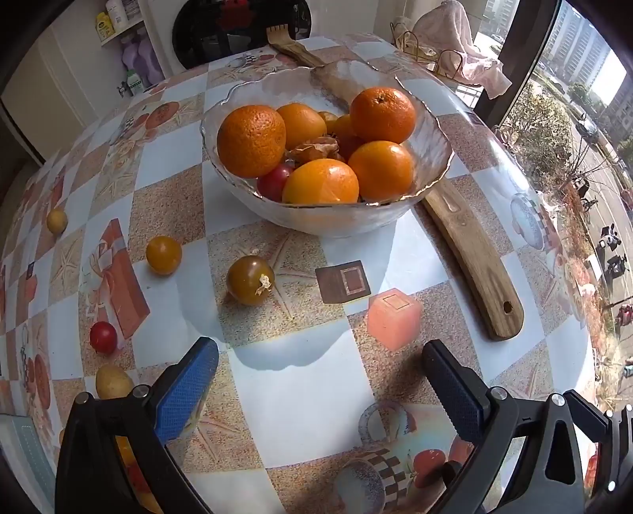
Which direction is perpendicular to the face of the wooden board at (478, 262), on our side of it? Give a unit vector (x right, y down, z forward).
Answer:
x=-0.02, y=-0.38, z=-0.93
